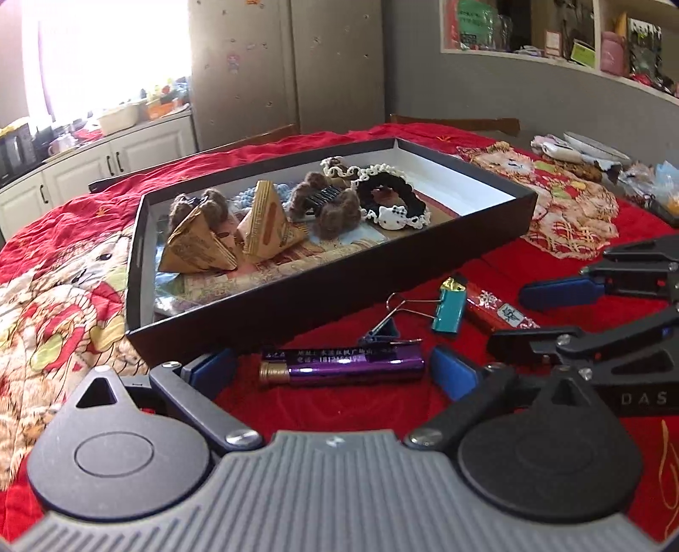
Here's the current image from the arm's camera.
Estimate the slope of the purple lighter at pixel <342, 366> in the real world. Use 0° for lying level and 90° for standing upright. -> 1°.
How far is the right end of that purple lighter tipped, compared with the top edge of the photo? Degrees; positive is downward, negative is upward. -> -4
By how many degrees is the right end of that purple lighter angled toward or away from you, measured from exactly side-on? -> Toward by 1°.
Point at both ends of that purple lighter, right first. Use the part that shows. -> <424, 358> and <259, 370>
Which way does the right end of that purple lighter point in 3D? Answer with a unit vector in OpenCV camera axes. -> (1.00, -0.08, 0.00)
